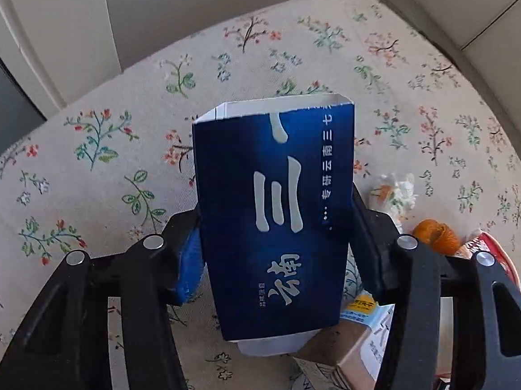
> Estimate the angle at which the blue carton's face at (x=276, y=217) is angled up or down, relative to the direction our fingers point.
up by 10 deg
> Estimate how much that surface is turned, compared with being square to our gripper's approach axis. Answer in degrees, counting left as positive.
-8
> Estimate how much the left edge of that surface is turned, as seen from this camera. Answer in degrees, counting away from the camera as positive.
-8
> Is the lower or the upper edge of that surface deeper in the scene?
lower
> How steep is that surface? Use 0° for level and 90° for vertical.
32 deg
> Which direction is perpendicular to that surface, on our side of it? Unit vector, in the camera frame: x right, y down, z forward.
[0.07, 0.34, -0.94]
